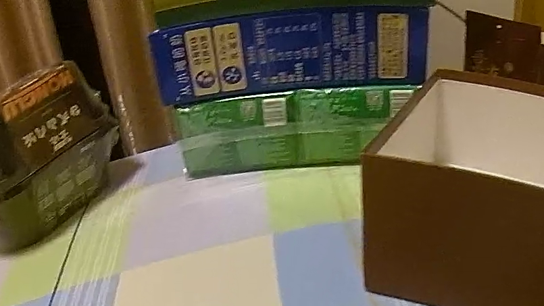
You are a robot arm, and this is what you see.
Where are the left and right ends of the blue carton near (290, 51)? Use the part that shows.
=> (154, 75) and (428, 45)
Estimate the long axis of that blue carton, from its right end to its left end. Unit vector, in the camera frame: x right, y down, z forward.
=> x=-0.99, y=0.11, z=0.13
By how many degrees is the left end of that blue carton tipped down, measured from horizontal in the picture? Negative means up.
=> 6
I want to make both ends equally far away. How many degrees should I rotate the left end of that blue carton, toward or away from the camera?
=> turn it toward the camera by 5 deg
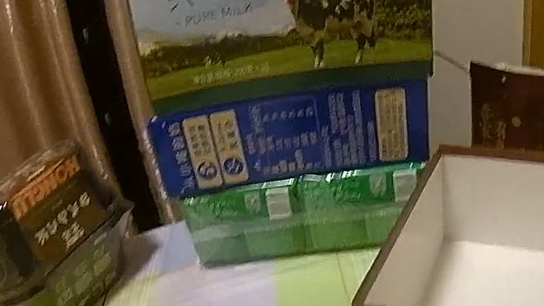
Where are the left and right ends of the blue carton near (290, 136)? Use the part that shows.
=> (153, 161) and (429, 122)
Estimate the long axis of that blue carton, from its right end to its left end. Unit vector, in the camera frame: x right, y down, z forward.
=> x=-0.98, y=0.12, z=0.18
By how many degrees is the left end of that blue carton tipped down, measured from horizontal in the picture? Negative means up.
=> 8
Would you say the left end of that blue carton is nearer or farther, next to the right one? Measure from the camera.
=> farther
